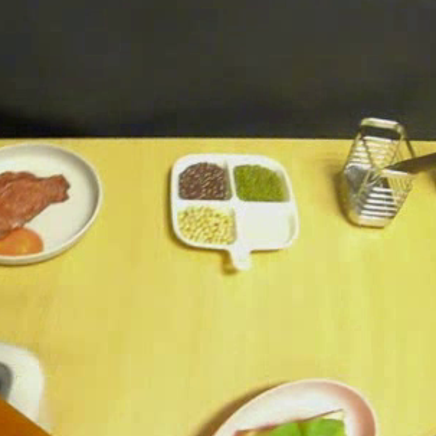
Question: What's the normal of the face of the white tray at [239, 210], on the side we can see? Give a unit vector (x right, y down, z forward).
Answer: x=0.12, y=-0.64, z=-0.76

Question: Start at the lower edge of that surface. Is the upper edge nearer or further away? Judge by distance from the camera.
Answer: further away

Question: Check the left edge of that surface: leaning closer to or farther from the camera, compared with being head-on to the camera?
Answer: closer

